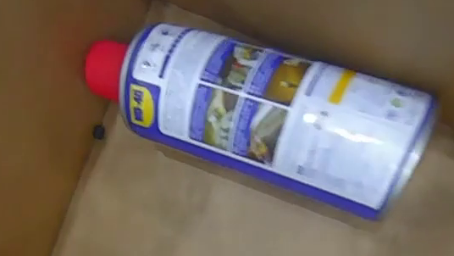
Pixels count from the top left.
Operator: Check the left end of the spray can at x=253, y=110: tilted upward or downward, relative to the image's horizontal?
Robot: up
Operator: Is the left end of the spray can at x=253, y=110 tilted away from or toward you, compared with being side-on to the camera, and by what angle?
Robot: 20 degrees away
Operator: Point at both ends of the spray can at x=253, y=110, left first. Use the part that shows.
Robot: x=86, y=57 and x=415, y=166
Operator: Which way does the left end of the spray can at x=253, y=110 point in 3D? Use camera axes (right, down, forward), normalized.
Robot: [-0.89, -0.29, 0.35]
